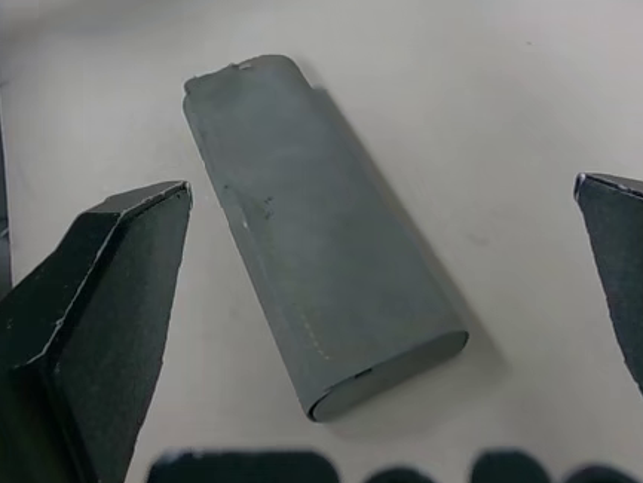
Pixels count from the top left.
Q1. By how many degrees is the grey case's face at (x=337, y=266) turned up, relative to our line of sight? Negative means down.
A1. 30

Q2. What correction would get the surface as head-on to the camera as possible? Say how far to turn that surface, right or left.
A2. Turn it 4 deg right

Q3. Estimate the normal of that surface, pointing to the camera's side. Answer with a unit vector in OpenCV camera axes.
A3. (-0.09, -0.54, -0.84)

